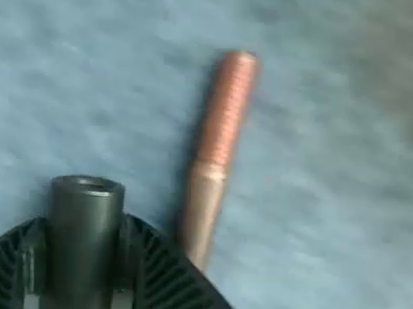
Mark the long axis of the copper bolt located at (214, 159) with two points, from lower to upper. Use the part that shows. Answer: (188, 266) and (241, 51)
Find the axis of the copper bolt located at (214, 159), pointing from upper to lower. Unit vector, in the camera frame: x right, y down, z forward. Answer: (-0.23, 0.96, 0.14)
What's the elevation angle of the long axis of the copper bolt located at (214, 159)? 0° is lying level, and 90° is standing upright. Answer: 1°.
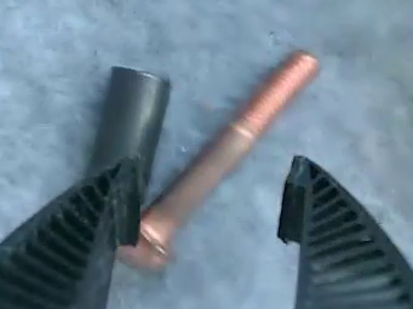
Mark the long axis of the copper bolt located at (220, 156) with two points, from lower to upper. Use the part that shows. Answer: (124, 263) and (311, 54)
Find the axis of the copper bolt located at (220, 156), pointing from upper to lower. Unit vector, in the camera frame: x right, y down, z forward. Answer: (-0.67, 0.74, -0.07)
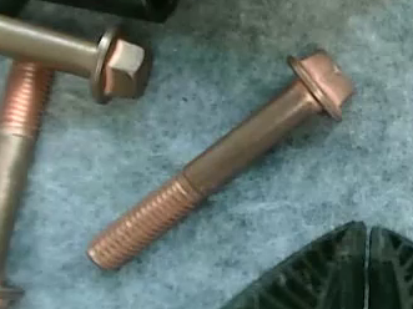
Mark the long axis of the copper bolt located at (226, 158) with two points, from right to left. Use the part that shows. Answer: (338, 67) and (96, 264)
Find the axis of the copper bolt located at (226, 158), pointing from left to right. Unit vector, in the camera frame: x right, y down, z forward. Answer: (0.74, -0.64, -0.23)
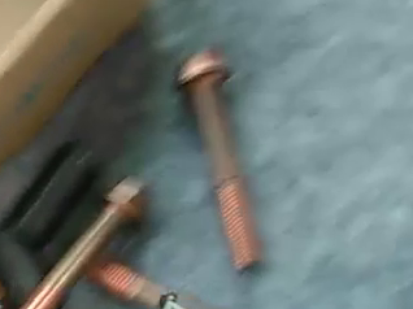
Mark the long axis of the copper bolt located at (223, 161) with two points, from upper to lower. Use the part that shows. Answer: (197, 53) and (249, 268)
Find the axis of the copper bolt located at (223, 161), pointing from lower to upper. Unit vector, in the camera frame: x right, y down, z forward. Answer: (-0.24, -0.95, 0.19)
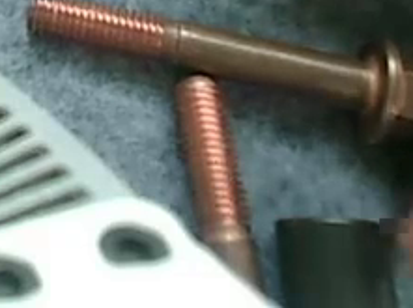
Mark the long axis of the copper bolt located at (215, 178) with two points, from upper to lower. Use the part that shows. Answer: (191, 76) and (240, 289)
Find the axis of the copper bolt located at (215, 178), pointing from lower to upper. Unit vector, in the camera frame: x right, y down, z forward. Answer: (-0.16, -0.97, 0.19)
